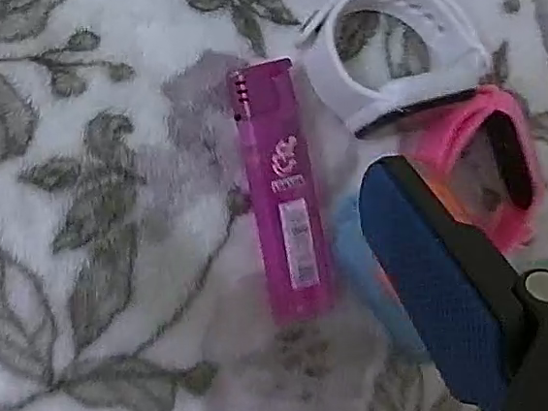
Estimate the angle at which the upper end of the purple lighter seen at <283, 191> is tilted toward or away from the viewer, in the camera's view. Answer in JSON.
{"direction": "toward", "degrees": 11}
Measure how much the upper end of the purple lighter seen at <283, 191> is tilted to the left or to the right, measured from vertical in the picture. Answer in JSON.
{"direction": "left", "degrees": 11}
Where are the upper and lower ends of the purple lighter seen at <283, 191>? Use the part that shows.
<255, 64> and <307, 318>
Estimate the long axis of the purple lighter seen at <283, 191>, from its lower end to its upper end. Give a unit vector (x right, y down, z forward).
[-0.21, -0.96, -0.19]
